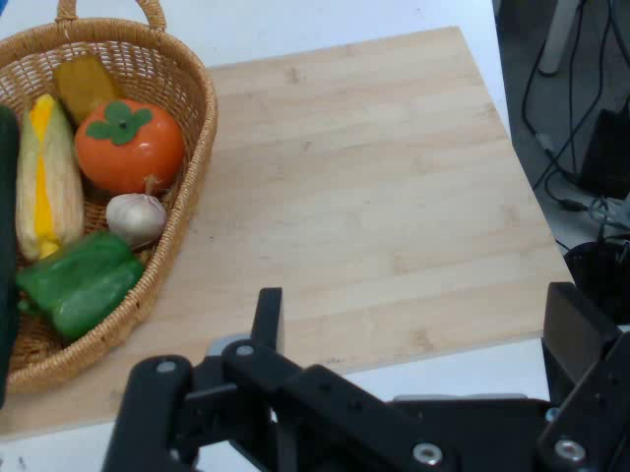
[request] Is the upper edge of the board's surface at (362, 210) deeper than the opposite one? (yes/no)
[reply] Yes.
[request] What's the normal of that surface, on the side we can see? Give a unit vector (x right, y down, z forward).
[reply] [-0.04, -0.55, -0.83]
